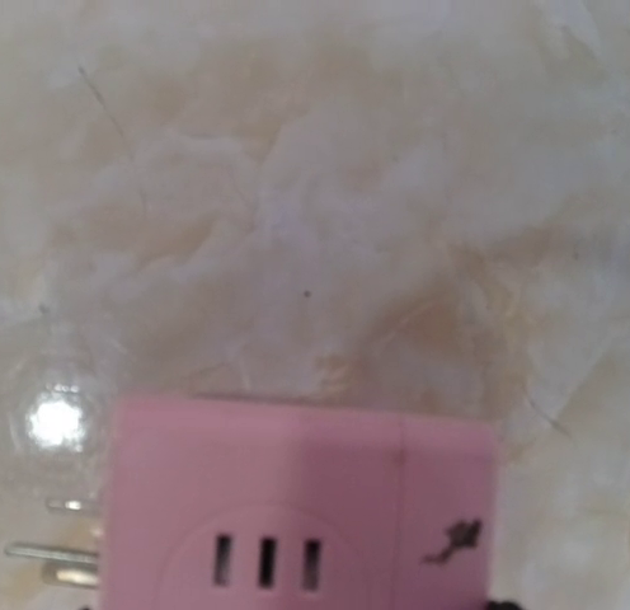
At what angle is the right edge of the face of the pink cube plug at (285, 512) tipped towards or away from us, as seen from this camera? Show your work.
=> Normal (right, down, forward): [0.13, -0.23, -0.96]
Result: away by 5 degrees
